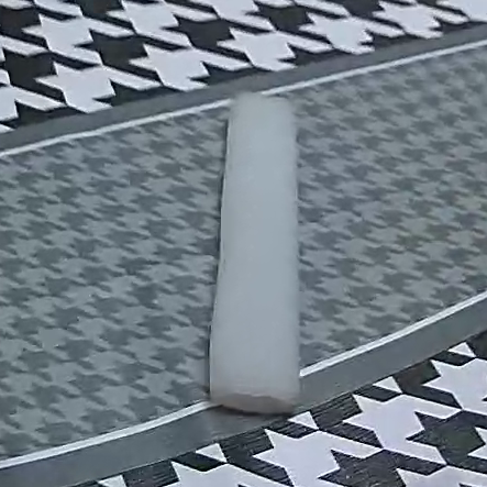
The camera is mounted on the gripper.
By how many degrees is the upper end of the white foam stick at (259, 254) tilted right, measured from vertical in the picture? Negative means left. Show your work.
Ends: upper (263, 94); lower (255, 413)
Result: 1
